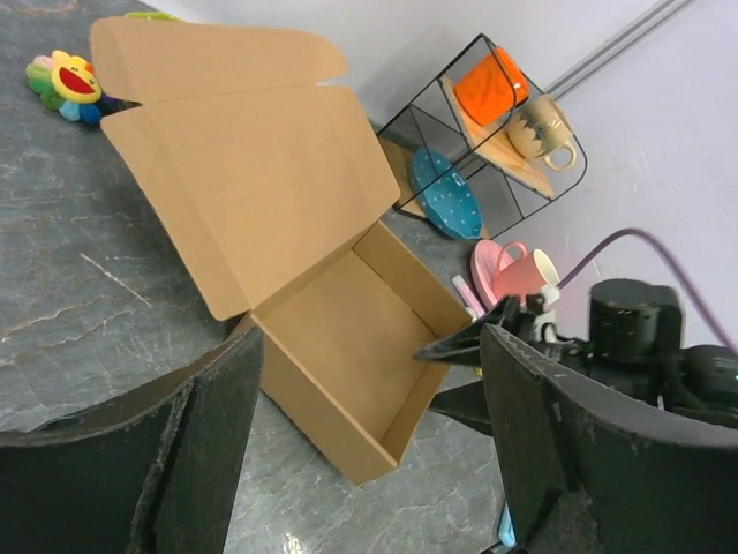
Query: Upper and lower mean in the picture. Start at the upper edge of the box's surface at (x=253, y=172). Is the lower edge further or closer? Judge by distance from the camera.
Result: closer
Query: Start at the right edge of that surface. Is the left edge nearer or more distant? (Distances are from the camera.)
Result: nearer
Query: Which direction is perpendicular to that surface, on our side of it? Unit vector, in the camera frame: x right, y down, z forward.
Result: (0.78, -0.18, -0.60)
